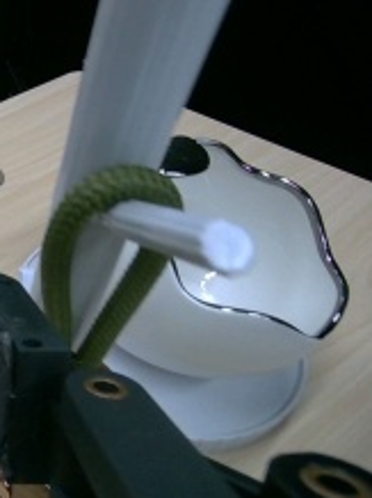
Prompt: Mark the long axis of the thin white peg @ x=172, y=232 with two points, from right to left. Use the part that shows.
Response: x=254, y=256 and x=99, y=210

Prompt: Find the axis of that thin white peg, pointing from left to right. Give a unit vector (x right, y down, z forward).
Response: [0.44, 0.18, -0.88]

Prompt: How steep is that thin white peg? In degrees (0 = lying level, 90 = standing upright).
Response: 33°.

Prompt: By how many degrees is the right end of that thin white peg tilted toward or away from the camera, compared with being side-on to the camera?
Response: 65° toward the camera.

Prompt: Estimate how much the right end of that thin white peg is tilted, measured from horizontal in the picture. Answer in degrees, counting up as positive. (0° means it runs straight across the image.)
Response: -17

